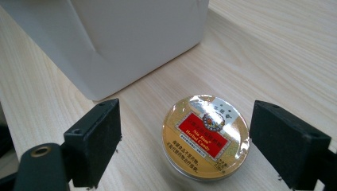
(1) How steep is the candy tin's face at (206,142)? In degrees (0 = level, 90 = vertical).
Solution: 1°
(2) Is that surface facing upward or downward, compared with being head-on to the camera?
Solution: Upward
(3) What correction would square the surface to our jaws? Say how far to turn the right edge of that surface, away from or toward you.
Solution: Turn it 3° away from me
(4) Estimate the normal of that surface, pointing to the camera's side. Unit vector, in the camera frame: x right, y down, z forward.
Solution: x=-0.05, y=-0.54, z=-0.84
